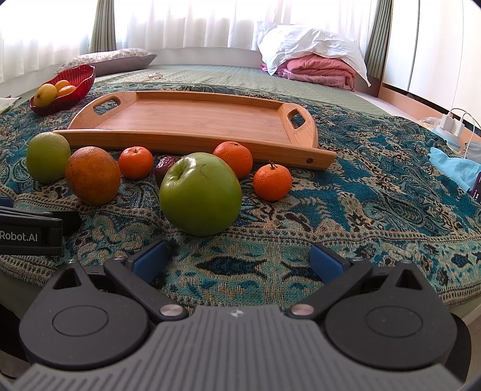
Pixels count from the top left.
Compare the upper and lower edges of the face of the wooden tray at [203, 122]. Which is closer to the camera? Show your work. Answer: Normal (right, down, forward): x=0.11, y=-0.81, z=-0.58
Result: Lower.
